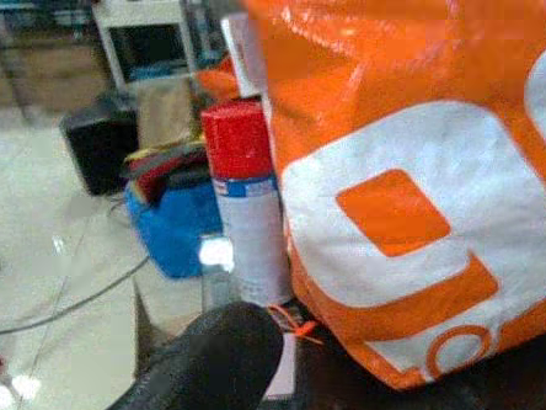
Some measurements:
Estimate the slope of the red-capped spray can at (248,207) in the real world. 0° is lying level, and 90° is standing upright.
86 degrees
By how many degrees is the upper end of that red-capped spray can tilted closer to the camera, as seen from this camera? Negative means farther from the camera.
23
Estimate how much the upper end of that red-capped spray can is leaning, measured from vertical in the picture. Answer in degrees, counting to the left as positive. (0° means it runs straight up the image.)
10
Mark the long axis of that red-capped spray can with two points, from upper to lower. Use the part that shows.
(230,101) and (266,306)
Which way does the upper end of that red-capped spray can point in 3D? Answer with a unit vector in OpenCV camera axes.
[-0.12, -0.92, -0.37]
